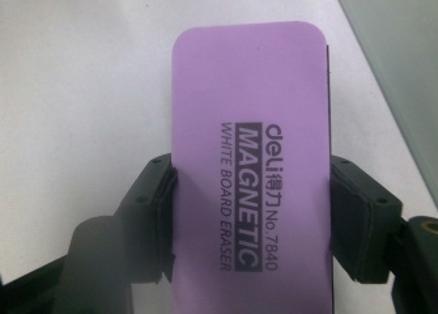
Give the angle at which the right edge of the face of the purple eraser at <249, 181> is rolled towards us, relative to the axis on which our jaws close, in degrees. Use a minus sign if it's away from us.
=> 8
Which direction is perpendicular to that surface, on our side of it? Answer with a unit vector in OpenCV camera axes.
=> [-0.15, -0.12, -0.98]
